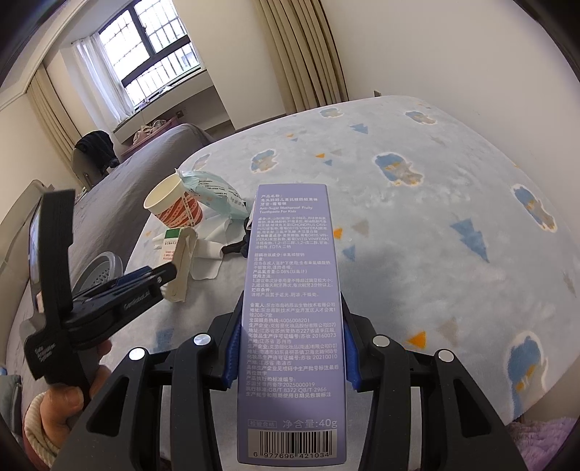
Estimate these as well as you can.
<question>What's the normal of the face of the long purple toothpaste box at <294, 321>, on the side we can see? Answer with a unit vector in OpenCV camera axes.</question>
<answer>[-0.03, -0.60, -0.80]</answer>
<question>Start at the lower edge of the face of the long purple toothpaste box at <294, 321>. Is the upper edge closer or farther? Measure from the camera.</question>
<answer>Farther.</answer>
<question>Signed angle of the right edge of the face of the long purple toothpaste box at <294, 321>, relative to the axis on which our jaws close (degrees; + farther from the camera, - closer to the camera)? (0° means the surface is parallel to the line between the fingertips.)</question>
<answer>-2</answer>
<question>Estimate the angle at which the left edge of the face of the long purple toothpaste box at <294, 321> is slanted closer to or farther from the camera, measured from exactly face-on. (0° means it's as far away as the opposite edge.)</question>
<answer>1° farther.</answer>
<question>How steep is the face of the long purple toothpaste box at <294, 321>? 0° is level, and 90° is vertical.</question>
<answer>16°.</answer>
